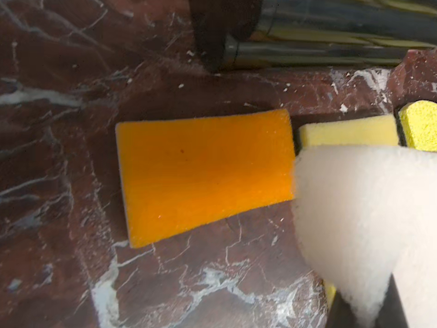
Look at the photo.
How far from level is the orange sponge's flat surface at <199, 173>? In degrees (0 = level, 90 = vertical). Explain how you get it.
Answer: Normal (right, down, forward): [0.27, -0.08, -0.96]
Up: [0.28, -0.09, -0.96]
Result: 1 deg
